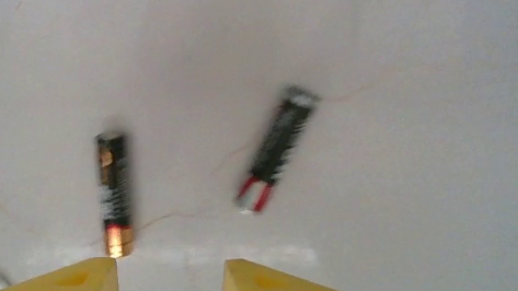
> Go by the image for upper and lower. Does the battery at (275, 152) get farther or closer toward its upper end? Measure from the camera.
Closer
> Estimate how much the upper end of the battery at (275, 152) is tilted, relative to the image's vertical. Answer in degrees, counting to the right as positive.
25
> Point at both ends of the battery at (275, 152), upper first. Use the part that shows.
(304, 89) and (245, 214)
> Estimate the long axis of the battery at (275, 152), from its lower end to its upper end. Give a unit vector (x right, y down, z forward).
(0.40, -0.89, -0.22)
